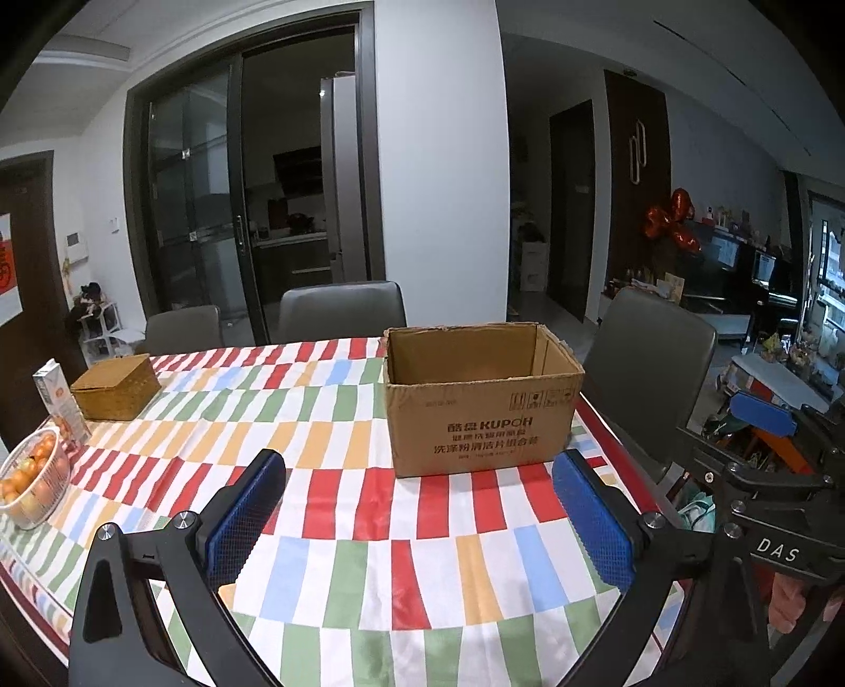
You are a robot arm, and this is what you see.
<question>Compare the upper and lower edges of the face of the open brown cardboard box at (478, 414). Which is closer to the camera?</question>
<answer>Upper.</answer>
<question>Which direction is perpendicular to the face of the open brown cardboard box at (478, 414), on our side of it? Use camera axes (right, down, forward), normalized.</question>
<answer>(0.06, 0.47, -0.88)</answer>
